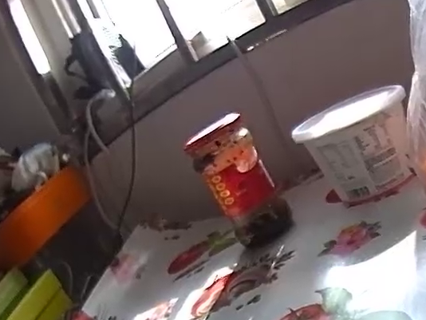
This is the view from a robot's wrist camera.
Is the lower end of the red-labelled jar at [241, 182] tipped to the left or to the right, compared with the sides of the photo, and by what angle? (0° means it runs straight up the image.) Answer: Right by 28 degrees.
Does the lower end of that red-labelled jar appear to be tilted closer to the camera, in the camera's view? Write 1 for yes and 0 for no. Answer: 0
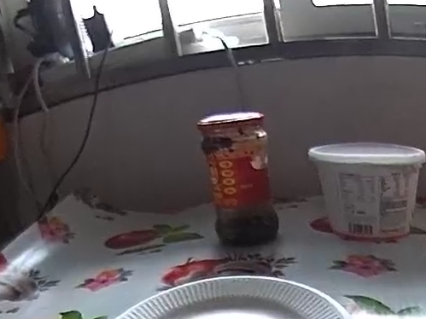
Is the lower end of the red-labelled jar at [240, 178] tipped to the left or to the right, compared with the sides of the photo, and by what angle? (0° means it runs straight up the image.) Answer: Right by 8 degrees.
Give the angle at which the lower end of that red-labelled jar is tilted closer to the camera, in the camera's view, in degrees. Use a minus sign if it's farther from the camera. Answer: -10
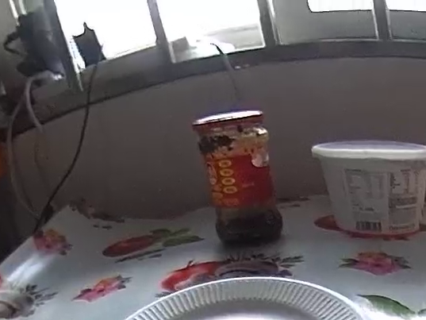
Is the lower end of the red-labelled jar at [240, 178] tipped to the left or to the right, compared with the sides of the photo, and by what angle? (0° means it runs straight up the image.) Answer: Right by 9 degrees.
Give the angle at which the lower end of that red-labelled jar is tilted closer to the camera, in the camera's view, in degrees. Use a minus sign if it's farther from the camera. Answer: -10
